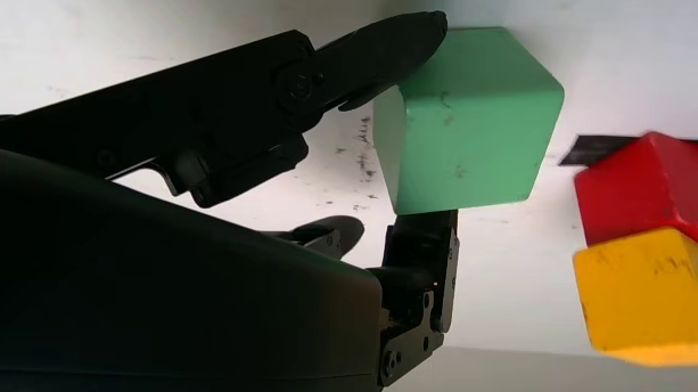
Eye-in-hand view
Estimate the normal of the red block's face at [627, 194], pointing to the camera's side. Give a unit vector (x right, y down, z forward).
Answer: (-0.94, -0.23, -0.23)
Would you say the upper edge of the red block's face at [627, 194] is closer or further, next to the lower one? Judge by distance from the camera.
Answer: Further
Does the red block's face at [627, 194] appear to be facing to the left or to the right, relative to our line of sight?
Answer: Left
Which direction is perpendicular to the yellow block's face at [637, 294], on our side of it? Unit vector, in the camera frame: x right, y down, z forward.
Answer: (-0.80, -0.28, -0.53)
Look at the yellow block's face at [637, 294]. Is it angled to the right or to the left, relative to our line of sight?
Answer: Left
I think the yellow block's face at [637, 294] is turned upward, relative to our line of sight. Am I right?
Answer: Yes
